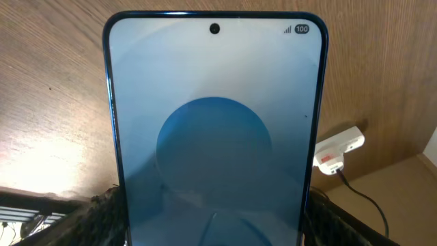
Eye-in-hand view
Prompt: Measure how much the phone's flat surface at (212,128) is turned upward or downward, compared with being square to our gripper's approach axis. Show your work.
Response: Normal (right, down, forward): [-0.03, 0.25, -0.97]
Fingers: [0.01, -0.44, 0.90]
Result: 12° up

